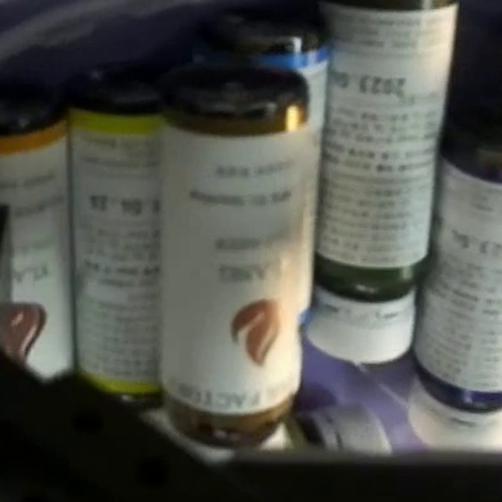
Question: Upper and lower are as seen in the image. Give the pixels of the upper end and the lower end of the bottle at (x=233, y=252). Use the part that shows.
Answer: (x=237, y=66) and (x=228, y=447)

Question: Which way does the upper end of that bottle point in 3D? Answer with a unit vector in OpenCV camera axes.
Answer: (0.04, -0.89, -0.46)

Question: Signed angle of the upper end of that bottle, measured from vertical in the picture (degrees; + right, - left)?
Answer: 1

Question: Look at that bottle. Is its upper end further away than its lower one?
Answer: No

